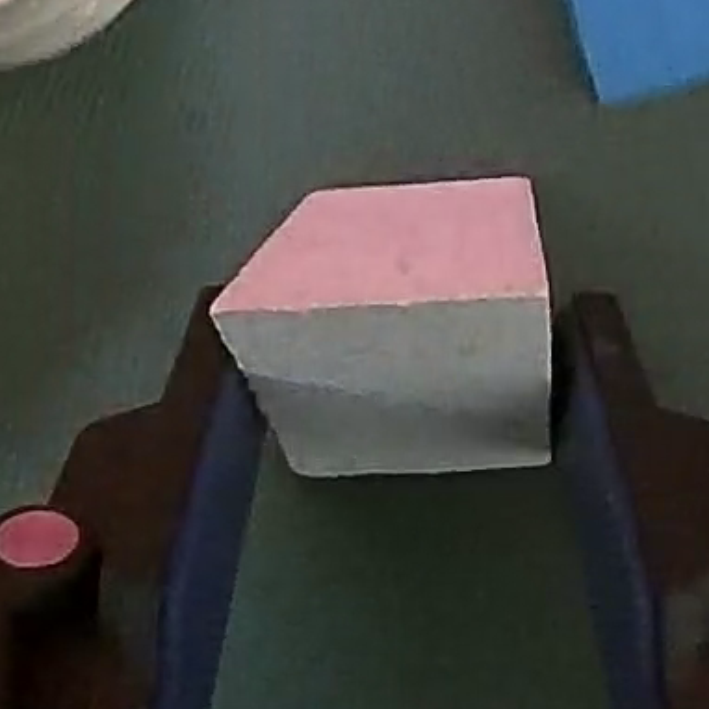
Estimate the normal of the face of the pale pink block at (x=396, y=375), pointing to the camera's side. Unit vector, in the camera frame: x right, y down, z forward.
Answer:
x=-0.07, y=0.70, z=-0.71
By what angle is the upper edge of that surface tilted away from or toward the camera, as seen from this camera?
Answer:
toward by 46°
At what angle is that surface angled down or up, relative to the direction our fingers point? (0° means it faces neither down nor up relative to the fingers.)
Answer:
down by 13°
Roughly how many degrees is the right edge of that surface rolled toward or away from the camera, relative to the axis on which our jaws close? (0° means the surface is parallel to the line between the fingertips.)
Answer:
toward by 3°
